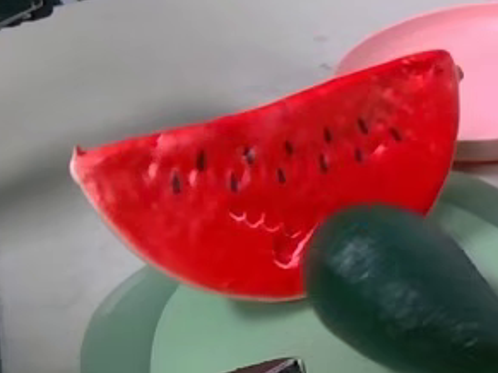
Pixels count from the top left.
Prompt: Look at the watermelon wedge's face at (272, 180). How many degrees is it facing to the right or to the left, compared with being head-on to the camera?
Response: 6° right

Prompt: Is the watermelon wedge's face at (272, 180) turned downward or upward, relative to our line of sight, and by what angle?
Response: 0°

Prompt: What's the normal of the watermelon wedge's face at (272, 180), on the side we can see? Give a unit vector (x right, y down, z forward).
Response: x=0.06, y=0.00, z=-1.00

